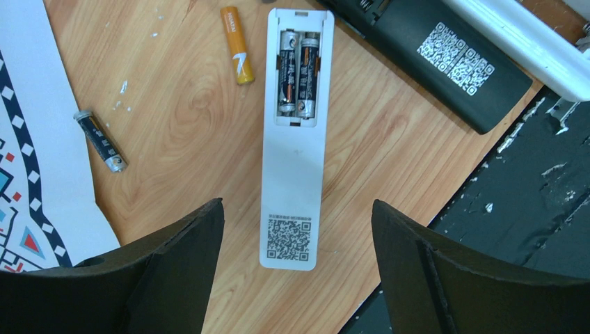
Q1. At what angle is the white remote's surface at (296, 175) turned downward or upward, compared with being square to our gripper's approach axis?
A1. Up by 41 degrees.

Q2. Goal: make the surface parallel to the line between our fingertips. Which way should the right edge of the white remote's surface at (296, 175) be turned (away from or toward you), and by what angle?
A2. Turn it away from me by 2 degrees.

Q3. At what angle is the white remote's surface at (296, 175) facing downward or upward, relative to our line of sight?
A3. Down by 11 degrees.

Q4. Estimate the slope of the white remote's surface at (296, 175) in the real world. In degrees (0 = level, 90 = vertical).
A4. 1 degree.

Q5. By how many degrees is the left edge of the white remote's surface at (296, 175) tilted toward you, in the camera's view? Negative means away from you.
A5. -3

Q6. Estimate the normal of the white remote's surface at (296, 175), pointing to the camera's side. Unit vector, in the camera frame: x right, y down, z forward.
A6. x=-0.05, y=0.17, z=-0.98

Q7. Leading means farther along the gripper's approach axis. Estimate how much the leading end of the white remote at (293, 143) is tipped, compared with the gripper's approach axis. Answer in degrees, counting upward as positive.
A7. 49

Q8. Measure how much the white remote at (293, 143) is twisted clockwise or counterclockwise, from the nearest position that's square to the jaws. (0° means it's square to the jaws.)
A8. CW by 5 degrees.

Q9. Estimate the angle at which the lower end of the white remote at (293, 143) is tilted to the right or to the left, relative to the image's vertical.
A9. Left by 4 degrees.

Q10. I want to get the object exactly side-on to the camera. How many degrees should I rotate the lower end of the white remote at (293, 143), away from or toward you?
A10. Turn it toward me by 6 degrees.

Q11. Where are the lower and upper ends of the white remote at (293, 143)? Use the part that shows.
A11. (284, 269) and (303, 9)

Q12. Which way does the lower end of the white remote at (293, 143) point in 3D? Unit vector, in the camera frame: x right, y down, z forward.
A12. x=-0.08, y=0.98, z=0.16

